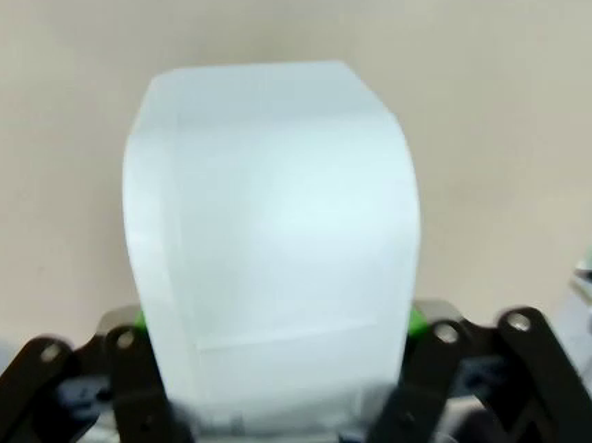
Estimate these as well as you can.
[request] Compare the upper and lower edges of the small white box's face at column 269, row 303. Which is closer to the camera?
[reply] upper
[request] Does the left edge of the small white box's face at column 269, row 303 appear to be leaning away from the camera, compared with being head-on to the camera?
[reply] no
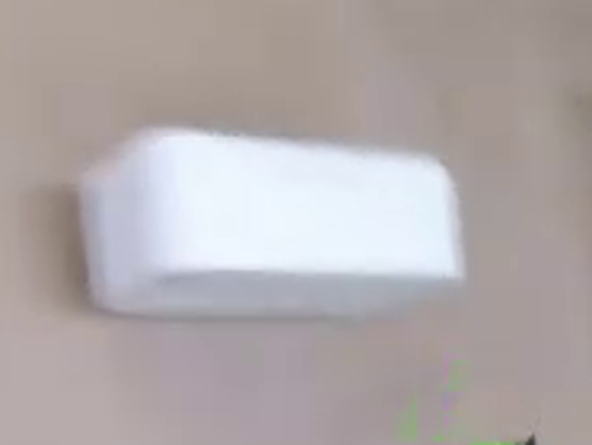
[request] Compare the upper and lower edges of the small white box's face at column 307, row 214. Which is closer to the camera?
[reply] lower
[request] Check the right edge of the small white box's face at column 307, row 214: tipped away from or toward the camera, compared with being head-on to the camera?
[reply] away
